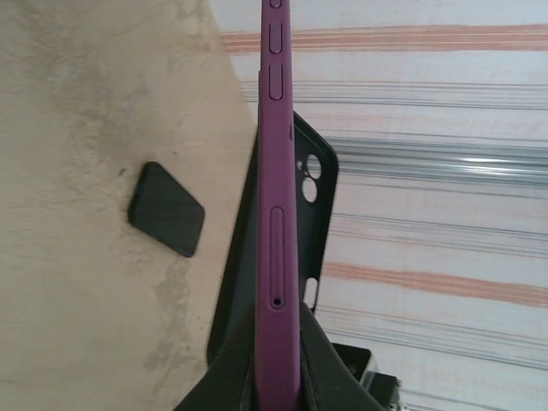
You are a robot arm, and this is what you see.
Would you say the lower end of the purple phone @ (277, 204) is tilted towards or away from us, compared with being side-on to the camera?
towards

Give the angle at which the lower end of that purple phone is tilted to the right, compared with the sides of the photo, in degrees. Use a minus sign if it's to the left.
1

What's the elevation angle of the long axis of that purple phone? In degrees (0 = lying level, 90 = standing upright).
10 degrees

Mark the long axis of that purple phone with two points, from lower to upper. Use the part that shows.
(279, 410) and (275, 0)

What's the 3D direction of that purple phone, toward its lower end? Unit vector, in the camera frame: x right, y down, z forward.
(0.00, 0.94, -0.35)

